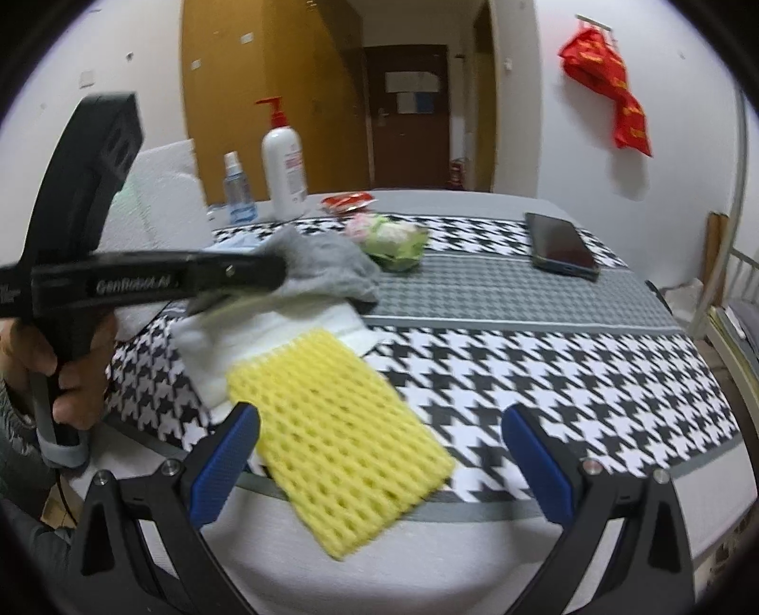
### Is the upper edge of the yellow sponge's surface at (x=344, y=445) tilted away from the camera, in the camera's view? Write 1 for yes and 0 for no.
1

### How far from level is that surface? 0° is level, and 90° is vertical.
4 degrees

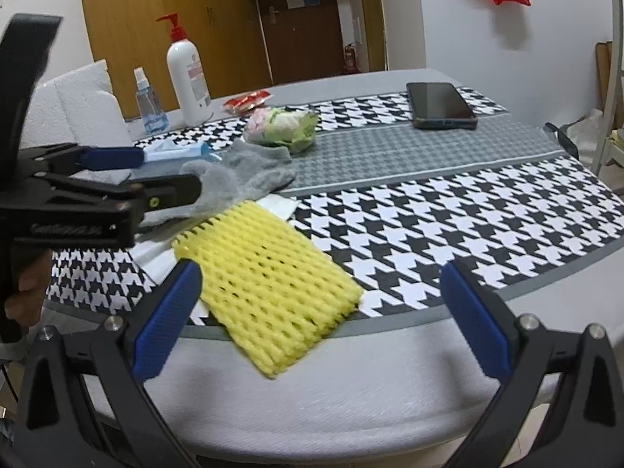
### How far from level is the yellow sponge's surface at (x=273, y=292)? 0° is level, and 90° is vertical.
3 degrees

